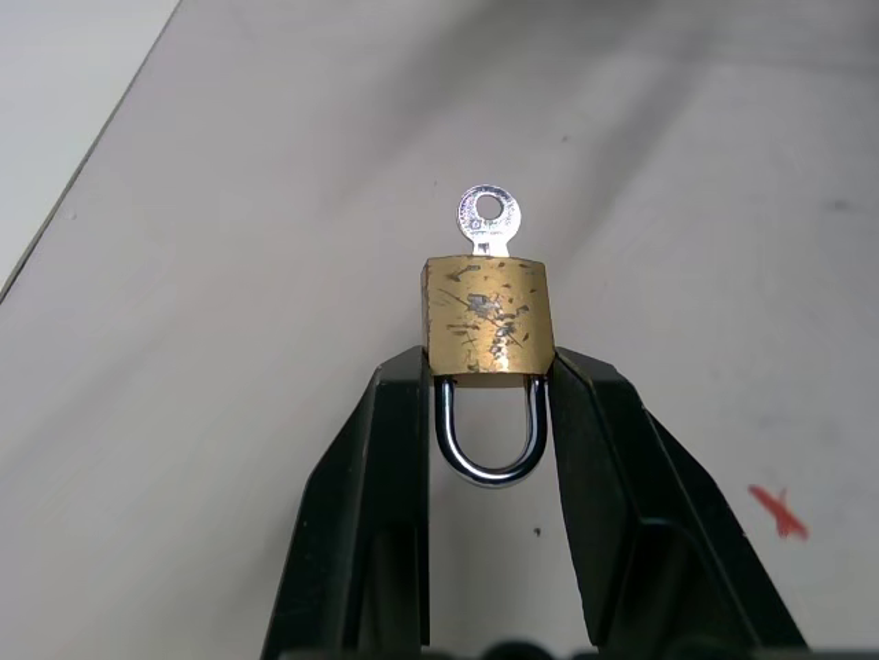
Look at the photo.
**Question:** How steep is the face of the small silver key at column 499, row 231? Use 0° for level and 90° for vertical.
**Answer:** 12 deg.

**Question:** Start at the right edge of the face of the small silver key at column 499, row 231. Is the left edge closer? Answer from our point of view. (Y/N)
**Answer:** Y

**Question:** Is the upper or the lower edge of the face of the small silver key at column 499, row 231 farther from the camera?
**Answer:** Upper.

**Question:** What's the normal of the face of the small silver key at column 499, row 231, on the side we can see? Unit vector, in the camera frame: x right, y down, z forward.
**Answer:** (0.10, -0.36, -0.93)

